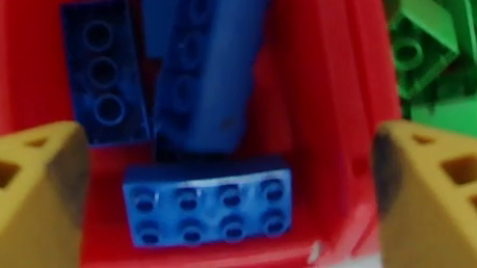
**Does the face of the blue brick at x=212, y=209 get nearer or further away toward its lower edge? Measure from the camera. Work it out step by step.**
Normal (right, down, forward): [0.15, 0.32, -0.94]
Result: further away

